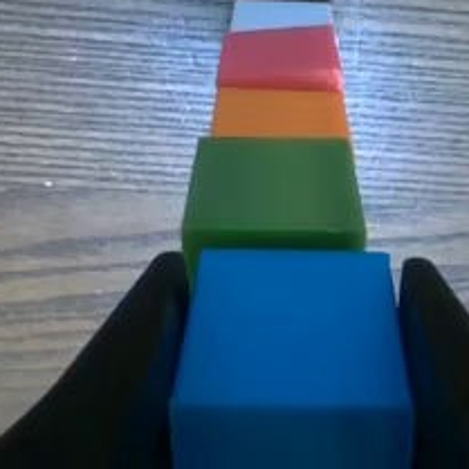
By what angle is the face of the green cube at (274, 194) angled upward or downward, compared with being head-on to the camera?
upward by 52 degrees
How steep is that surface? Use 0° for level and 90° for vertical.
84 degrees
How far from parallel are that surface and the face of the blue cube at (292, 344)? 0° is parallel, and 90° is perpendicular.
0 degrees
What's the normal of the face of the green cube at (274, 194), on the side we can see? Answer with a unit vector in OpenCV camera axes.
x=-0.02, y=-0.76, z=-0.65
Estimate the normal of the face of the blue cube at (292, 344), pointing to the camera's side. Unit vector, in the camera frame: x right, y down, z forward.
x=-0.02, y=-0.76, z=-0.65
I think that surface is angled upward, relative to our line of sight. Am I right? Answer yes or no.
yes
